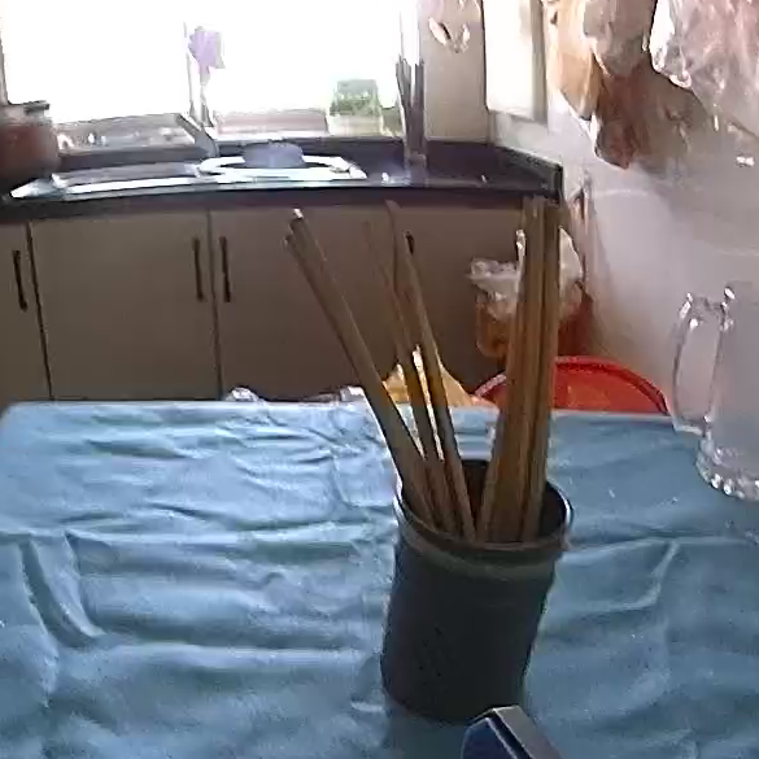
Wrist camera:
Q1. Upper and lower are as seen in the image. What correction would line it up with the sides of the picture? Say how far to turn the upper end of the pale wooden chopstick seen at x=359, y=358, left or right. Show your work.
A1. Ends: upper x=286, y=215; lower x=426, y=505
Result: turn it 26 degrees right

